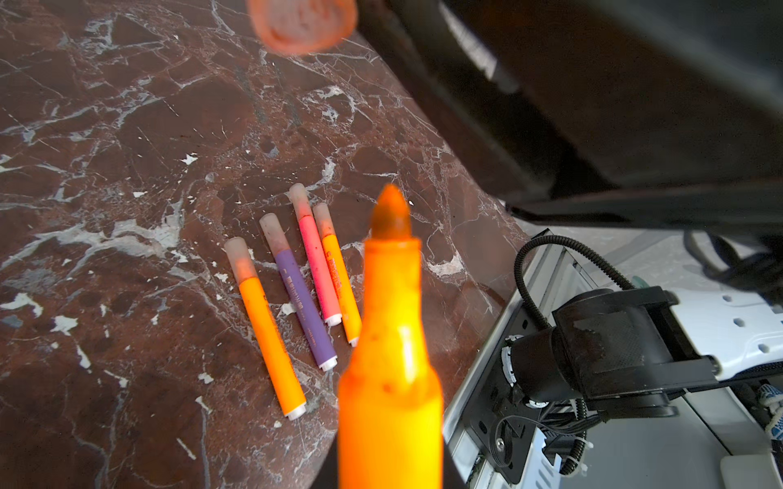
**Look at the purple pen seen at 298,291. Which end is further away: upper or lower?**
Upper

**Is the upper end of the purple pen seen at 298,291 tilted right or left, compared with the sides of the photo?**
Left

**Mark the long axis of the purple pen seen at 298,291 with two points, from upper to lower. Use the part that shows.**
265,215 and 332,368

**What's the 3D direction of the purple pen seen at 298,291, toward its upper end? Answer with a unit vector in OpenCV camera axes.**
x=-0.49, y=-0.84, z=0.24

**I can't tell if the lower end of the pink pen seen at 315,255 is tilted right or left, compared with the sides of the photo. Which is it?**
Right

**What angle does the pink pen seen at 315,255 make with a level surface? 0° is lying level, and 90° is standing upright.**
0°

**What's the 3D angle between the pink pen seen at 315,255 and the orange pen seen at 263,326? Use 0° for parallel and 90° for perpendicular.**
10°

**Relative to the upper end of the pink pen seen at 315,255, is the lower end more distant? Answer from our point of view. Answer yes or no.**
No

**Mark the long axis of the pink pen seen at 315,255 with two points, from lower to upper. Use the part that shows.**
334,325 and 297,183

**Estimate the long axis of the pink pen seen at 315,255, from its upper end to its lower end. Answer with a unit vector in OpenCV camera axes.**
x=0.34, y=0.87, z=-0.36

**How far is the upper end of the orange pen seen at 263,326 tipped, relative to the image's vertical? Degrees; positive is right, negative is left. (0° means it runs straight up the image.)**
-20

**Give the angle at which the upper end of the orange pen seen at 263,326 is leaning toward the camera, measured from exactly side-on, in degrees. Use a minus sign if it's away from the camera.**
-13

